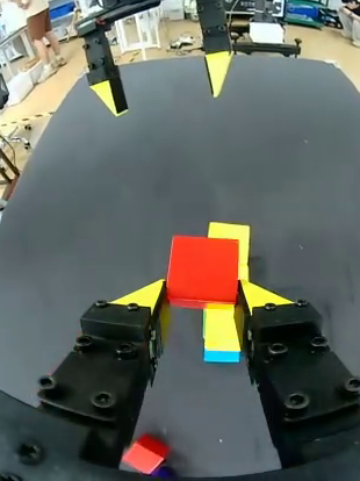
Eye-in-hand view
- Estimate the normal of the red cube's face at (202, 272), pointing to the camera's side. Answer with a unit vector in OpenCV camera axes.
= [-0.11, -0.35, -0.93]
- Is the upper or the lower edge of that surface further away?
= The upper edge.
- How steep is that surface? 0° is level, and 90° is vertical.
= 5 degrees.
